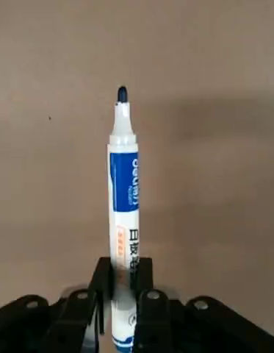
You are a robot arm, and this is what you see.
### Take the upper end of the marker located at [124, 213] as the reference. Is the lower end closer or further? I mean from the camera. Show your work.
Ends: lower [126, 352]; upper [122, 86]
Axis, upper to lower (right, down, forward): x=0.01, y=0.99, z=0.14
Result: Further

